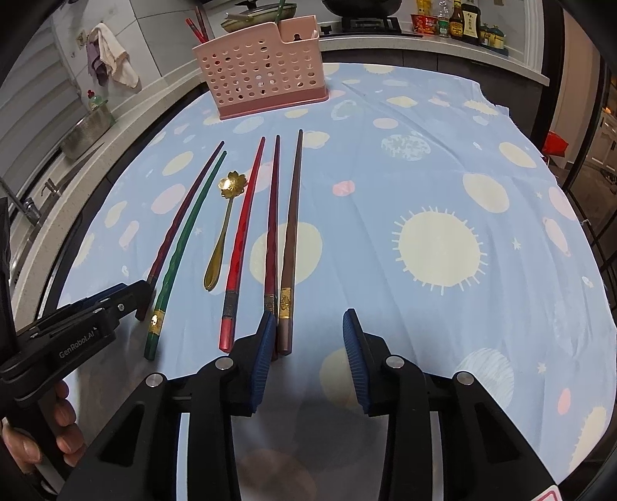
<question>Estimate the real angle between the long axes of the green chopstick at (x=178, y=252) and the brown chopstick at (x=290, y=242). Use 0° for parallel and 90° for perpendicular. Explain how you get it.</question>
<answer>Ends: lower (x=148, y=360); upper (x=225, y=151)
Axis, upper to lower (right, down, forward): (-0.05, 0.83, -0.56)
Other ends: upper (x=300, y=129); lower (x=284, y=355)
Other axis, lower to upper: (0.02, -0.83, 0.56)
Result: 2 degrees</answer>
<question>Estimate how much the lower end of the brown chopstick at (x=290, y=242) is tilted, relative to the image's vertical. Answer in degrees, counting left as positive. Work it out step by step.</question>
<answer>Ends: lower (x=284, y=355); upper (x=300, y=129)
Result: 4</answer>
